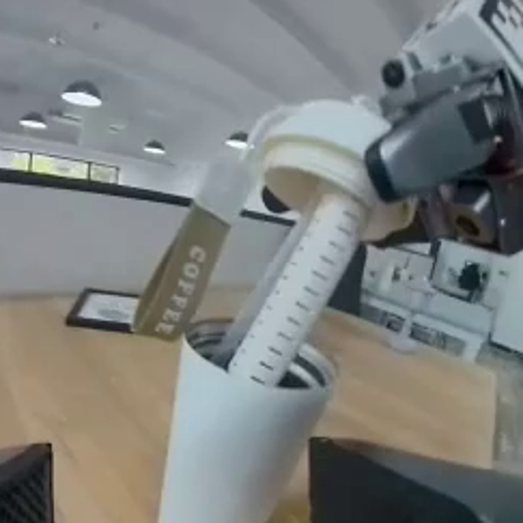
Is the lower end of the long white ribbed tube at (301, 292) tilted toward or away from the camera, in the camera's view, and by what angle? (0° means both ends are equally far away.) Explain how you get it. Ends: lower (247, 383); upper (352, 195)
Axis, upper to lower (right, down, forward): x=-0.48, y=0.88, z=-0.07
Result: toward by 3°
